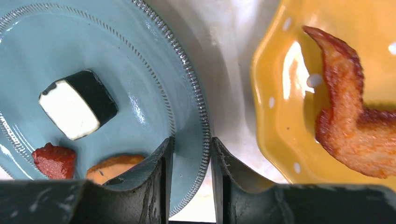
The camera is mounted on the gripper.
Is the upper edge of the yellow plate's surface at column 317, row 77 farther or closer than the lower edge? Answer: closer
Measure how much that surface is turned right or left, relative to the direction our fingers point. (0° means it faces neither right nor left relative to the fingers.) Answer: left by 14 degrees
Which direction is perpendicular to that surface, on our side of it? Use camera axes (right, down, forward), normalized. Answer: (-0.21, 0.38, -0.90)
